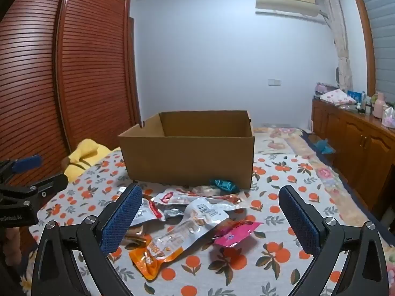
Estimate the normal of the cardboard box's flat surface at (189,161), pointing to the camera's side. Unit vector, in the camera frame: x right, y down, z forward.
x=-0.22, y=0.45, z=-0.86

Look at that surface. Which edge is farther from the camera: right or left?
Left

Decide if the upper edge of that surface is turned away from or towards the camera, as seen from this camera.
Towards

